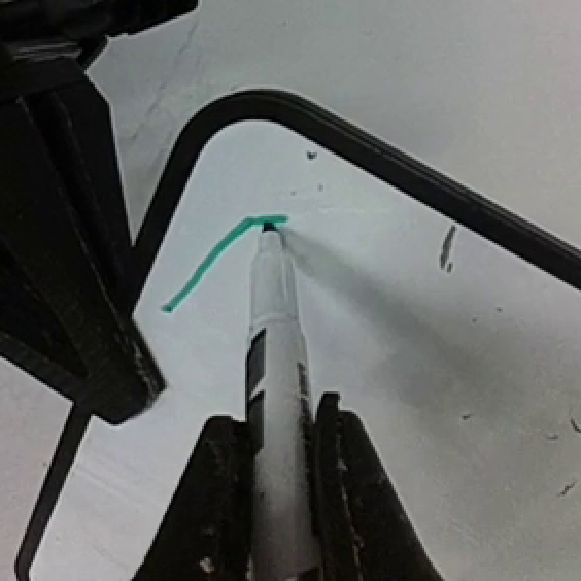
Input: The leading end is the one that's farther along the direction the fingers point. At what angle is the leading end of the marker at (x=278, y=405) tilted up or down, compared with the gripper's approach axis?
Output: 5 deg down
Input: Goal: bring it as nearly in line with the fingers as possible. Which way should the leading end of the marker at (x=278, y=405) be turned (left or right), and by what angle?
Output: Turn it 2 deg right
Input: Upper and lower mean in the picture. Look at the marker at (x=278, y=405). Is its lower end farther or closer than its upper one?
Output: Closer
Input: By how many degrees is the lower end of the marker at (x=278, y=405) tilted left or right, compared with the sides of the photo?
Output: 3 deg right
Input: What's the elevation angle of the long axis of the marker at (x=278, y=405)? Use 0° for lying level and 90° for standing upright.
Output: 27 deg
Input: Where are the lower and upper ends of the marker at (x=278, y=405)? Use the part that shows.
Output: (x=286, y=580) and (x=271, y=231)
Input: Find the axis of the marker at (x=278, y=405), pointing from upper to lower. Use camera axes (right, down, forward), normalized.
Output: (0.05, 0.61, -0.79)
